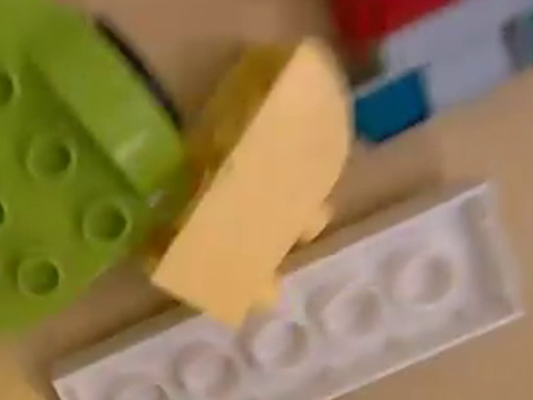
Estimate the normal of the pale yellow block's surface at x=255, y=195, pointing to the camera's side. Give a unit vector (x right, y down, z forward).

[0.32, 0.17, -0.93]

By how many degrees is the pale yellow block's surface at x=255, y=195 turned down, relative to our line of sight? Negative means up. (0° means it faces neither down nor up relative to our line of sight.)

10

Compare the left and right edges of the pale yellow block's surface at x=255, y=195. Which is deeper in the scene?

the right edge

